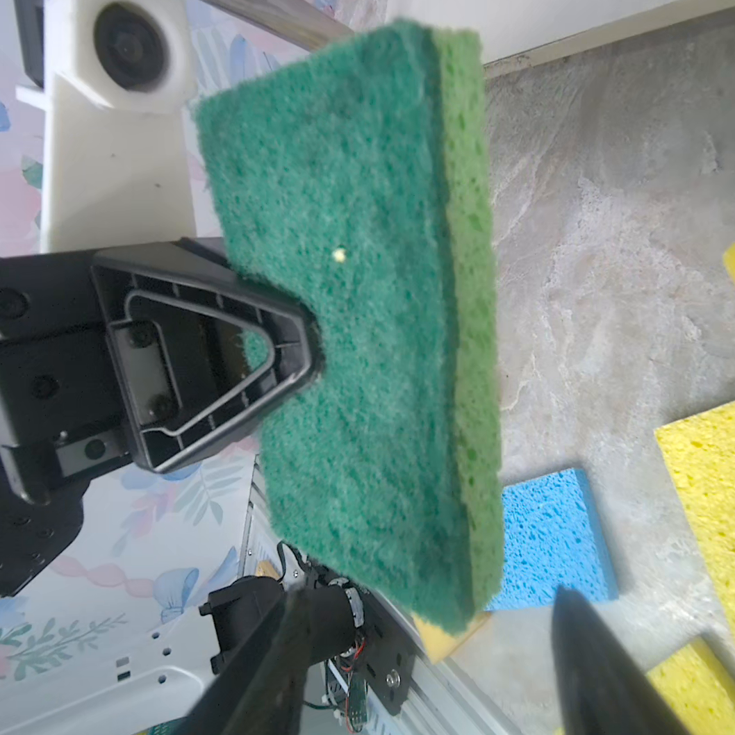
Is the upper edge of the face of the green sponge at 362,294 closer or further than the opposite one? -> closer
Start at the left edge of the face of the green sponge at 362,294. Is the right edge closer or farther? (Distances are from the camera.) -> closer
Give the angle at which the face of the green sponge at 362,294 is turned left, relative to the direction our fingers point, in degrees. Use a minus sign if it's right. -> 37
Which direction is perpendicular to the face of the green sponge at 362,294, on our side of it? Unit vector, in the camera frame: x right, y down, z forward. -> x=-0.68, y=0.29, z=-0.67
